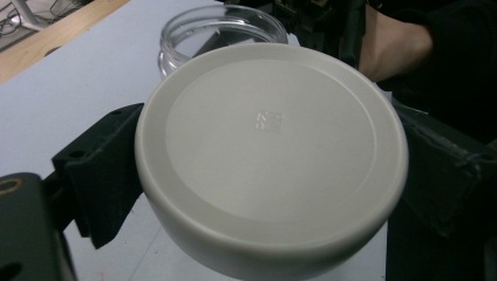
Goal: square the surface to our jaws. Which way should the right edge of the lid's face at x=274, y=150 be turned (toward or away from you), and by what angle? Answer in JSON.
{"turn": "toward", "degrees": 1}

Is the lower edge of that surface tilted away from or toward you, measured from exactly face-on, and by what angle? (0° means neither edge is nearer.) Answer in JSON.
{"direction": "toward", "degrees": 31}

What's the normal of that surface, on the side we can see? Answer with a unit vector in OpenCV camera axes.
[0.01, -0.54, -0.84]

